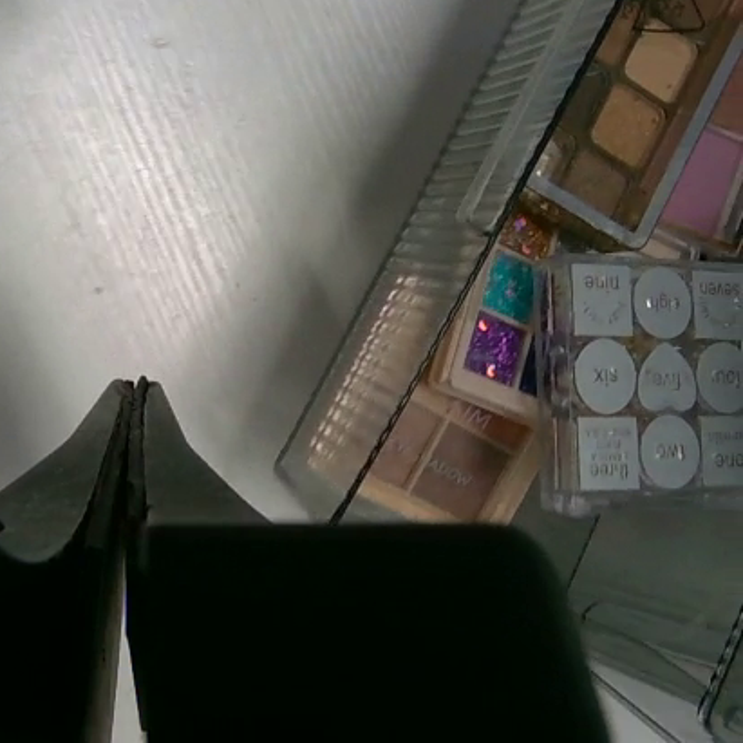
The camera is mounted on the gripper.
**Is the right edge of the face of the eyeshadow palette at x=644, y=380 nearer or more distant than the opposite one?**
more distant

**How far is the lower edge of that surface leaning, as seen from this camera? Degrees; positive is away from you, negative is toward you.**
-2

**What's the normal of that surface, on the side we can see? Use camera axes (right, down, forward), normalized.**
[0.48, -0.02, -0.88]

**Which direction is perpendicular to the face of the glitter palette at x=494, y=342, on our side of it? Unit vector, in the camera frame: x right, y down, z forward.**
[0.54, 0.01, -0.84]

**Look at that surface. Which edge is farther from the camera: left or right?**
right

